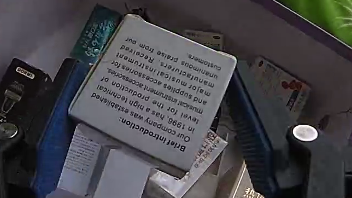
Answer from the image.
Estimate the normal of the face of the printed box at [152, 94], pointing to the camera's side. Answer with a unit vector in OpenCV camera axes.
(0.05, -0.29, -0.95)

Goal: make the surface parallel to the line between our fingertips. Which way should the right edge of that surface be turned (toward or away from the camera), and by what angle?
Turn it away from the camera by 2 degrees

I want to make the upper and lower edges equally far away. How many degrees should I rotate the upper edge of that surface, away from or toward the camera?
Turn it toward the camera by 18 degrees

